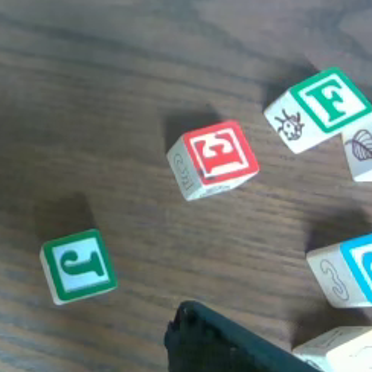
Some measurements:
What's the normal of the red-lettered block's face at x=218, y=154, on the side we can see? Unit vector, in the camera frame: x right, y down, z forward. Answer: [0.27, -0.28, -0.92]
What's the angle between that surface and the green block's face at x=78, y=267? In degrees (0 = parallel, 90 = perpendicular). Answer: 2°
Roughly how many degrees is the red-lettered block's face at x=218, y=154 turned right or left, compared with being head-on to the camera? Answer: right by 19°
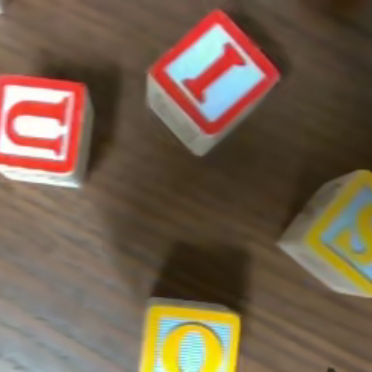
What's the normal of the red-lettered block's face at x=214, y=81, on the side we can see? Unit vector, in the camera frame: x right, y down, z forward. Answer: [0.10, -0.13, -0.99]
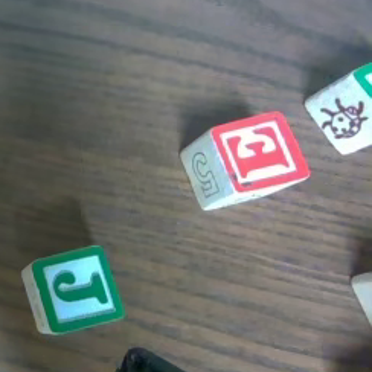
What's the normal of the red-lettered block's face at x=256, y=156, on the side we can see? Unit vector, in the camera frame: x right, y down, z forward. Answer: [0.37, -0.26, -0.89]
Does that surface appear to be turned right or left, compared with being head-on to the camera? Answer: right
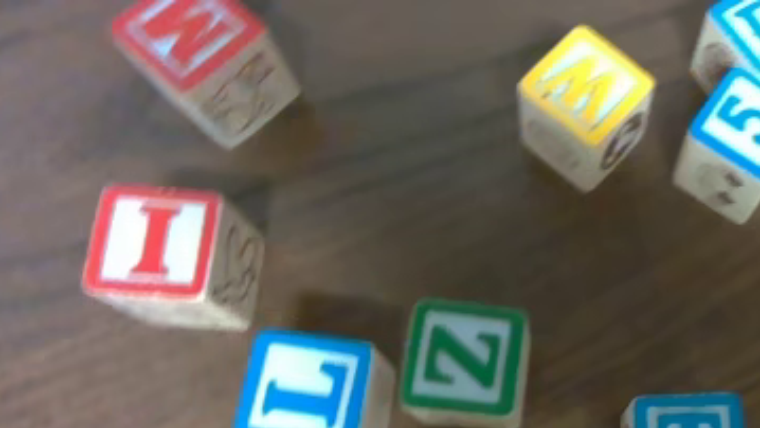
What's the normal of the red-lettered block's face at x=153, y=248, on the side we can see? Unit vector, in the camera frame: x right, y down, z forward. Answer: [-0.21, -0.41, -0.89]
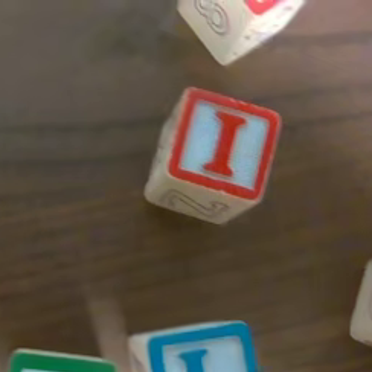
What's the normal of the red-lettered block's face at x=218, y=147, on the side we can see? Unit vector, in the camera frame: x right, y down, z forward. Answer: [0.27, -0.26, -0.93]
